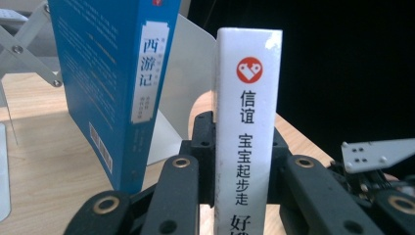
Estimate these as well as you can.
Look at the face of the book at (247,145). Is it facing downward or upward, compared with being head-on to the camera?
Down

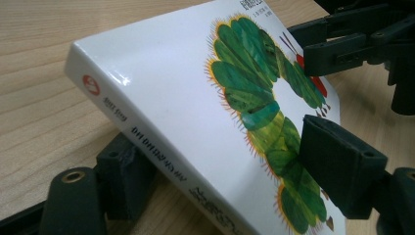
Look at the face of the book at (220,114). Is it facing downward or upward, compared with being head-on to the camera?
Up

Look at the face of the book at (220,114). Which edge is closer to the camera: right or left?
Left

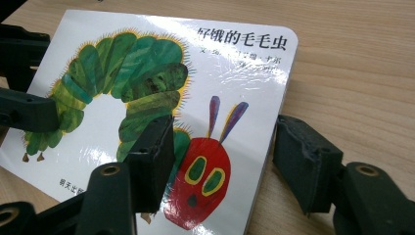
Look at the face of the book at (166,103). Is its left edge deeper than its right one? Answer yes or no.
Yes

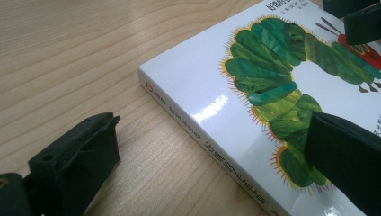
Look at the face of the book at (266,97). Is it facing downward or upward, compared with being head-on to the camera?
Up

